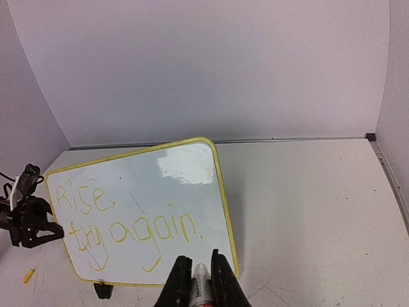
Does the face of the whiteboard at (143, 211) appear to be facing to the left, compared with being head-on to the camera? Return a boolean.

true

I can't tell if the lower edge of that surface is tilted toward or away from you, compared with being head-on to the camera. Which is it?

away from me

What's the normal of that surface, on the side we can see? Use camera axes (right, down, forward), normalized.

(-0.09, 0.10, -0.99)

